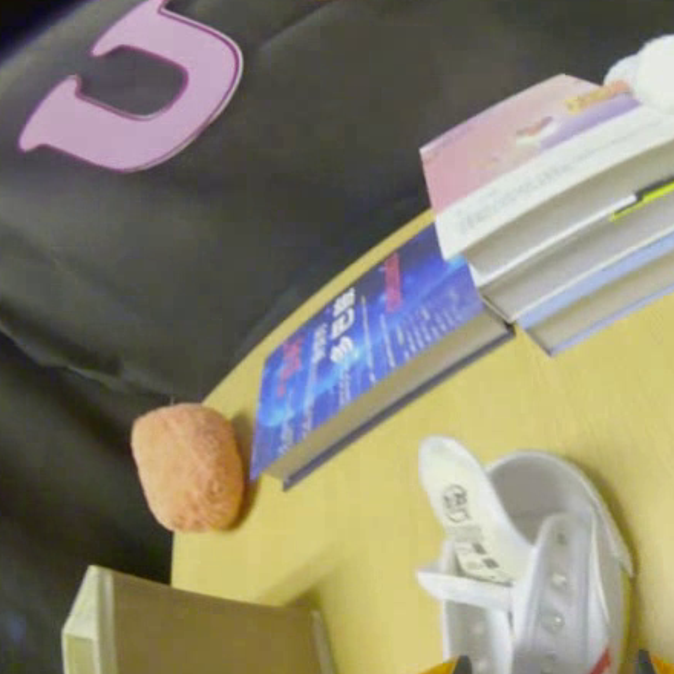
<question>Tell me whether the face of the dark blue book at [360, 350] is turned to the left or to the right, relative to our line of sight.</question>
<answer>Left</answer>
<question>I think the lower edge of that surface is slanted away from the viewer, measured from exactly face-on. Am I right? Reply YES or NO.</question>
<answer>NO</answer>
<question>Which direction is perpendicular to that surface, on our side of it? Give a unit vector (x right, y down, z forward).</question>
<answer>[-0.75, -0.52, -0.41]</answer>
